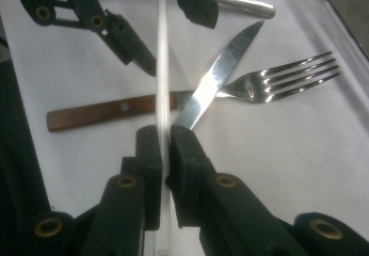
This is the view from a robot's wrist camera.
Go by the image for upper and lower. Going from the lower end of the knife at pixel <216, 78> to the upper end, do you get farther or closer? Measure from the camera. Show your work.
Ends: upper <257, 17>; lower <180, 128>
Axis, lower to upper (right, down, forward): x=0.55, y=-0.81, z=0.19
Result: farther
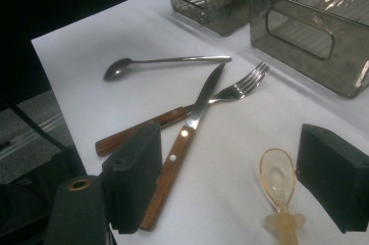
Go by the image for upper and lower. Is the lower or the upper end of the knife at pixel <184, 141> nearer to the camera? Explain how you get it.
Ends: upper <220, 62>; lower <144, 229>
Axis, lower to upper (right, down, forward): x=0.37, y=-0.76, z=0.54
Result: the lower end
